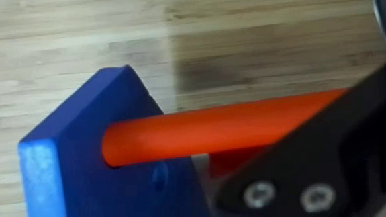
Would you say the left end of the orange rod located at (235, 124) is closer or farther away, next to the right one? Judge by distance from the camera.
Farther away.
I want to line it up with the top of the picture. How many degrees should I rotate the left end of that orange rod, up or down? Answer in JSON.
{"turn": "up", "degrees": 12}
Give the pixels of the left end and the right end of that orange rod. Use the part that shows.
(101, 152) and (346, 101)
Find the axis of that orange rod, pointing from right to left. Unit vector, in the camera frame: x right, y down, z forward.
(-0.89, 0.15, 0.42)
